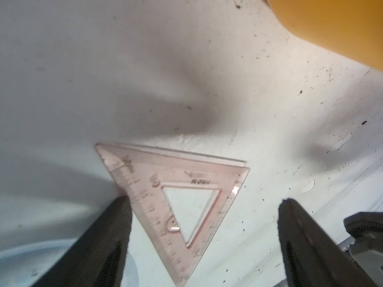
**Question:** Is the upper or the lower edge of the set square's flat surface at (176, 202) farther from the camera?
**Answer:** the lower edge

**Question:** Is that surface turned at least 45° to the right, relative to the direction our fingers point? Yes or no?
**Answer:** no

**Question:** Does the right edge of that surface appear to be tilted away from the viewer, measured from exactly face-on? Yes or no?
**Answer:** yes

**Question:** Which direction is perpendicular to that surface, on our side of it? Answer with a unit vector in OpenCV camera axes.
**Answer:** [0.47, 0.55, -0.70]

